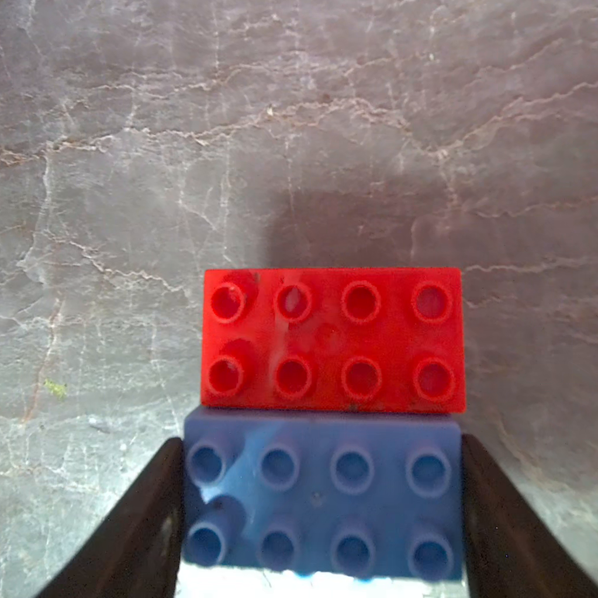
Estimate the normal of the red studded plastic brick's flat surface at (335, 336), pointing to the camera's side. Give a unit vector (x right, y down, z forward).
[-0.14, 0.04, -0.99]

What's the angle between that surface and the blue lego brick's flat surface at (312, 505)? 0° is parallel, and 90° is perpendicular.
1°

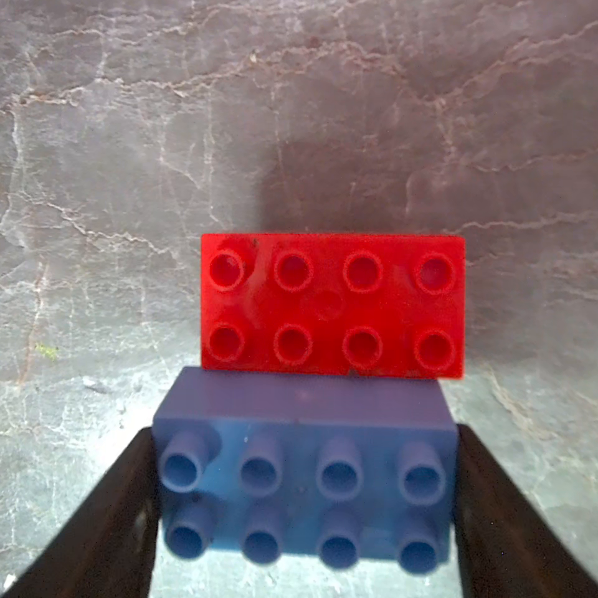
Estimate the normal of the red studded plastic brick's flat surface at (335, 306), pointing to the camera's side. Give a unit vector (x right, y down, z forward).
[-0.12, 0.19, -0.97]

